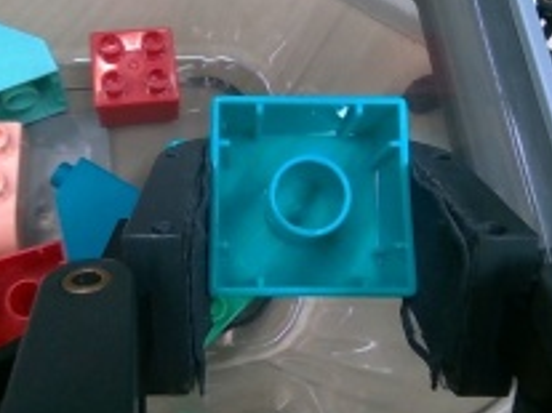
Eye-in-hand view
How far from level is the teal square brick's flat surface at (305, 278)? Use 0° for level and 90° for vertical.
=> 9 deg
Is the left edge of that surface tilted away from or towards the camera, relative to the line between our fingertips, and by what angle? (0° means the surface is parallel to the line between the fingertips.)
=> 1 deg towards the camera
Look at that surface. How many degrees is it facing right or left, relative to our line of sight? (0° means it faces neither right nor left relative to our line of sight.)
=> 6 deg right
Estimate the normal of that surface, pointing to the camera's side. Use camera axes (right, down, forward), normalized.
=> (0.05, -0.19, -0.98)
